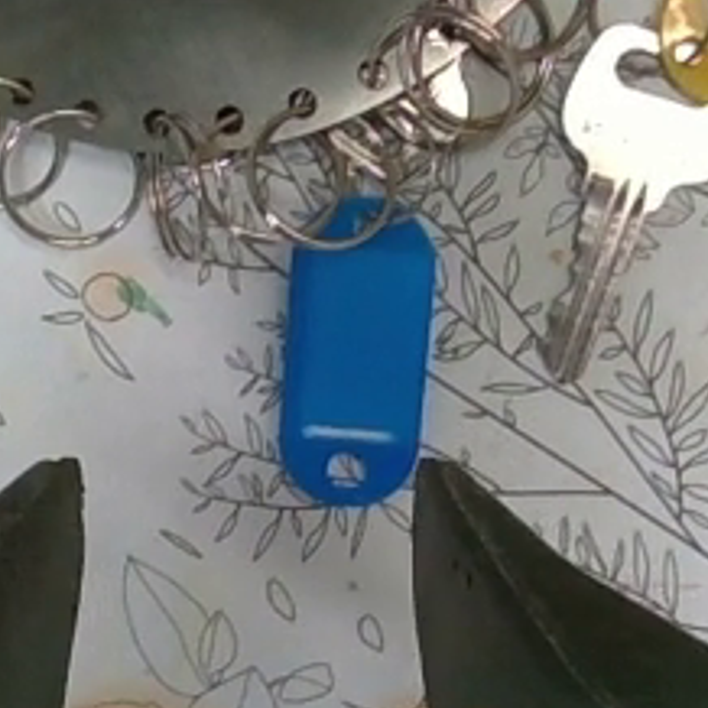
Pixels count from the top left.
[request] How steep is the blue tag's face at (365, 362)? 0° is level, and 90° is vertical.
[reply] 4 deg
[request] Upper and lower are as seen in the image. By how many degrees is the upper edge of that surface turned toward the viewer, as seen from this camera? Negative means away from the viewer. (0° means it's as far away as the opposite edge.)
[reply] 8
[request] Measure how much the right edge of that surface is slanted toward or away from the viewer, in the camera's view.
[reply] 4 deg toward the viewer
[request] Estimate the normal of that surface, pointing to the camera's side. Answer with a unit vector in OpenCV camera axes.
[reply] (-0.07, 0.13, -0.99)
